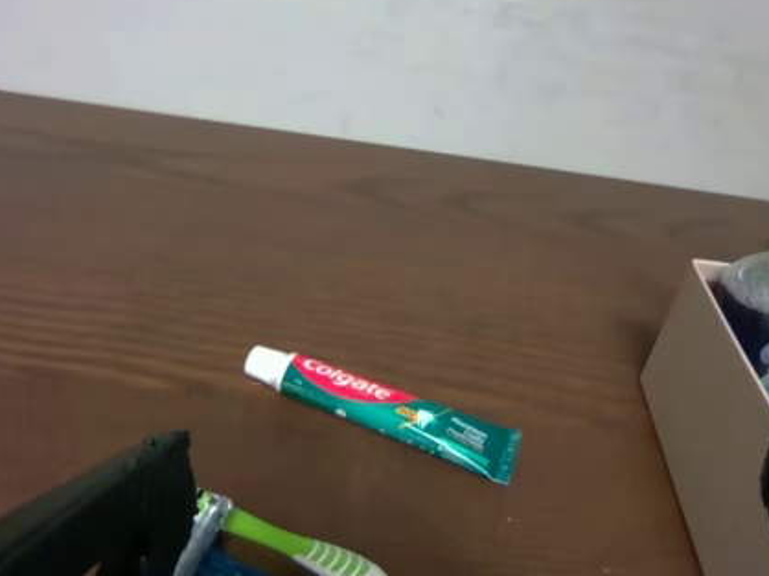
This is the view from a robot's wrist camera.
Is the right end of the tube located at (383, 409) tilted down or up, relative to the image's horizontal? Down
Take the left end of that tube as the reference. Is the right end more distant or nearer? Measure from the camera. Nearer
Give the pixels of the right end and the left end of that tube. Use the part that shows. (515, 461) and (249, 355)
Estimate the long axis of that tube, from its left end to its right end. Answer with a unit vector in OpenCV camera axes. [0.91, 0.35, -0.21]
